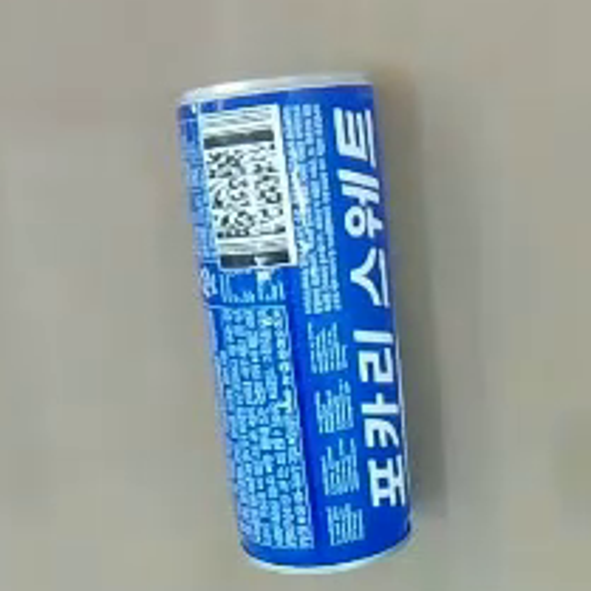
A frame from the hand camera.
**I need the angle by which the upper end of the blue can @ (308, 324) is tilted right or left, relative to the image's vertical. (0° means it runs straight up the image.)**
left by 6 degrees

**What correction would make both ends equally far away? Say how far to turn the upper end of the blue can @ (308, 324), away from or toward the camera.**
turn it away from the camera by 9 degrees

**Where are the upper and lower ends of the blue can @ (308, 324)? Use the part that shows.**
(281, 77) and (335, 570)

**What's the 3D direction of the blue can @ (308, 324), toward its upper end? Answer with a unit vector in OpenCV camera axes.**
x=-0.11, y=-0.99, z=-0.11

